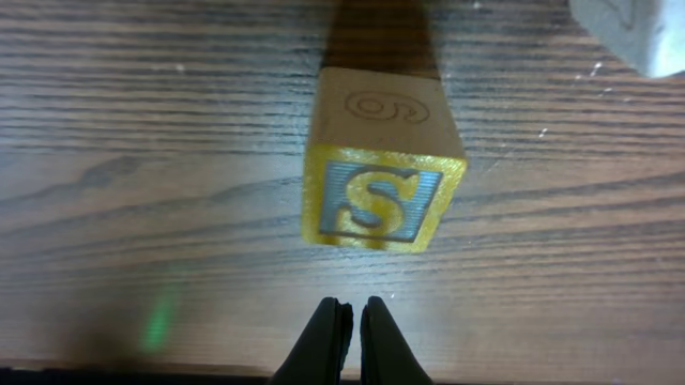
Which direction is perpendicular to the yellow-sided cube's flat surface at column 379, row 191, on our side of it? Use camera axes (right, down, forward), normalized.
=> (-0.05, 0.66, -0.75)
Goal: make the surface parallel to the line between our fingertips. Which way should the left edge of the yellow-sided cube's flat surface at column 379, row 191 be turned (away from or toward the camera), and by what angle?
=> turn it 2° toward the camera
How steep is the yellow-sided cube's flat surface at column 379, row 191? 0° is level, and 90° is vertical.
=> 4°
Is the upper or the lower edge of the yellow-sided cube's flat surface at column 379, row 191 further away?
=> lower
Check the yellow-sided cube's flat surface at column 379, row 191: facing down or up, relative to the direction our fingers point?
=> down
